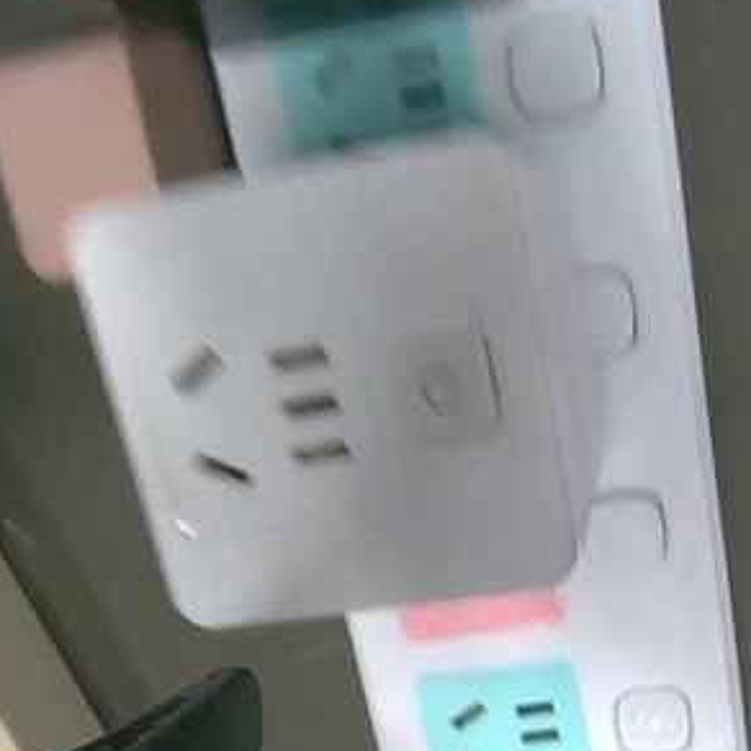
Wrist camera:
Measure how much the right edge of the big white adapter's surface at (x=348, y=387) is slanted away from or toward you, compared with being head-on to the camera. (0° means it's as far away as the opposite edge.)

toward by 15°

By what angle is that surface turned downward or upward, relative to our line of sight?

down by 10°

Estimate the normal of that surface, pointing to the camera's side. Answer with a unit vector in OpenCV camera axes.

x=-0.23, y=0.15, z=-0.96

